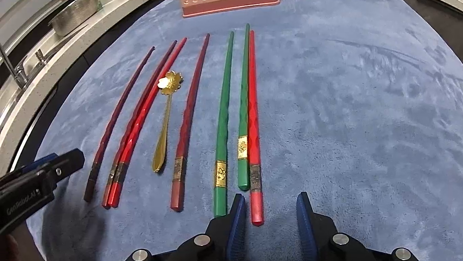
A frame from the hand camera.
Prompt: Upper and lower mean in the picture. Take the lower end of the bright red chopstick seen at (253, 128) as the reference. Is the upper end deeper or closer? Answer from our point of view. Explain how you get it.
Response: Ends: upper (251, 30); lower (258, 225)
Axis, lower to upper (right, down, forward): (0.03, -0.78, 0.62)
Result: Deeper.

